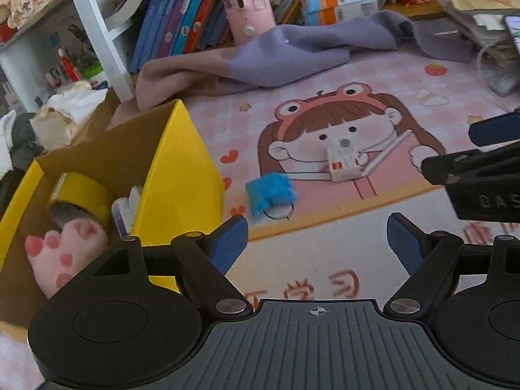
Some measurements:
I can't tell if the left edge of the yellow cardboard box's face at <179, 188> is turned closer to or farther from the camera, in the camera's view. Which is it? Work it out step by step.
Normal (right, down, forward): [0.95, -0.22, -0.21]
Result: closer
